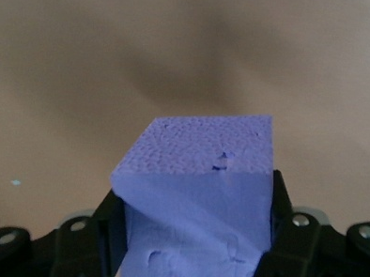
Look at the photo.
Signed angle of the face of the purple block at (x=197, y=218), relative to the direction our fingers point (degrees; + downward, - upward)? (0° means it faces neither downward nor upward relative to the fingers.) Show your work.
Normal (right, down, forward): x=-0.21, y=0.35, z=-0.91
Fingers: x=0.10, y=-0.34, z=0.94
Result: 1

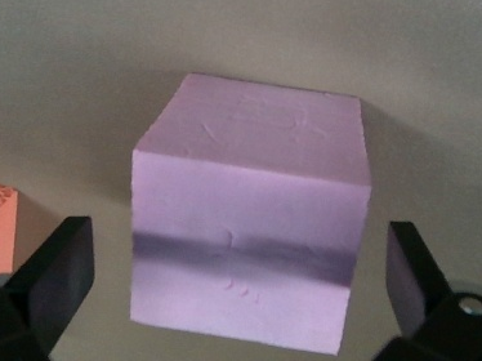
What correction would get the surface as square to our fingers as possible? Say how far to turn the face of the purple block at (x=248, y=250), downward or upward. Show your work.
Normal (right, down, forward): x=-0.15, y=0.51, z=-0.84
Fingers: x=0.06, y=-0.32, z=0.94
Result: Turn it up by 12°.

